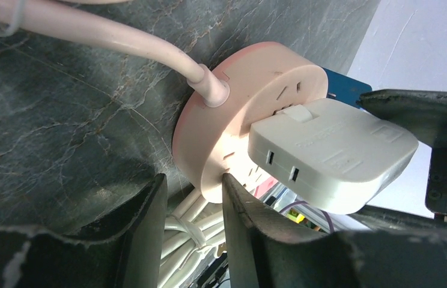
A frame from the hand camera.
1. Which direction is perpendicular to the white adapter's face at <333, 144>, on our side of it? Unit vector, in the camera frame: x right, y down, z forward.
x=0.04, y=-0.79, z=-0.61
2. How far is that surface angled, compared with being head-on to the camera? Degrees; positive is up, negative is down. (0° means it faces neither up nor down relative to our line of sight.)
55
